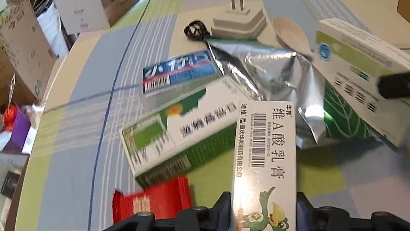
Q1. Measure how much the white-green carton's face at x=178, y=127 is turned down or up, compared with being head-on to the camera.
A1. 41 deg up

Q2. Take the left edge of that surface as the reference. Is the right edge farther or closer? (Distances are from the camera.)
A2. closer

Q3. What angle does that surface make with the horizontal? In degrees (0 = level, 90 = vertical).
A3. 2 deg

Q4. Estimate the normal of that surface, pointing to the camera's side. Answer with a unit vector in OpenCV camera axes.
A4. x=-0.18, y=-0.66, z=-0.73

